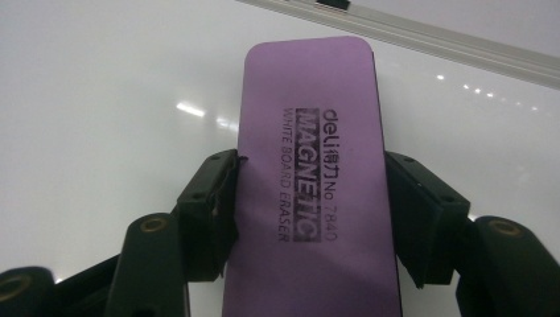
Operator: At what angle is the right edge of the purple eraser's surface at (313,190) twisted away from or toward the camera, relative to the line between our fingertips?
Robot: 7° toward
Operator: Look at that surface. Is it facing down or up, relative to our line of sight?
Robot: Up
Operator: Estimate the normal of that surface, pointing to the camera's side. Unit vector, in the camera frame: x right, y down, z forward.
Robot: x=-0.12, y=-0.30, z=-0.95
